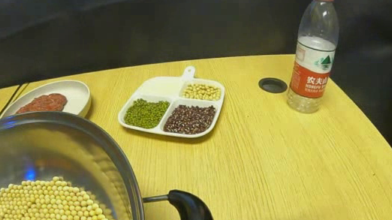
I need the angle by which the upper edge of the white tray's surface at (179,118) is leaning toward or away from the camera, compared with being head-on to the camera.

away by 47 degrees

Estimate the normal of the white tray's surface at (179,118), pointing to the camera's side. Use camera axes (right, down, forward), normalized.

[-0.06, -0.75, -0.66]

